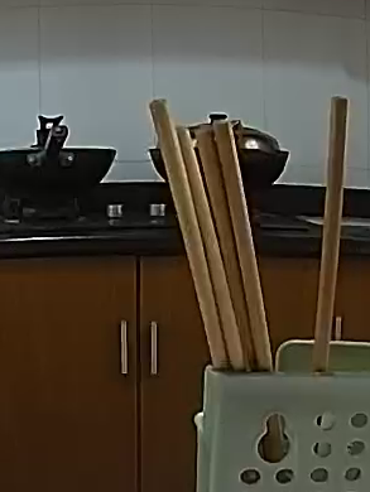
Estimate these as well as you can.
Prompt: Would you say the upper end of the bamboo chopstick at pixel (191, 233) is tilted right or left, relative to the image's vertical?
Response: Left.

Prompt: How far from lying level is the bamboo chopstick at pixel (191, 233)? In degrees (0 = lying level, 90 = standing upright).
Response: 60°.

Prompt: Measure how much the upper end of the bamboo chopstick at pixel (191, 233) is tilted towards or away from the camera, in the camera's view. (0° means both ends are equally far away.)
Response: Towards by 32°.

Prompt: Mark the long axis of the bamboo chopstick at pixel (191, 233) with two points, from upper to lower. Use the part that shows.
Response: (158, 99) and (221, 368)

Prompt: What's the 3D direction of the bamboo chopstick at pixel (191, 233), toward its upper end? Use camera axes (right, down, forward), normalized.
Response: (-0.19, -0.83, -0.52)

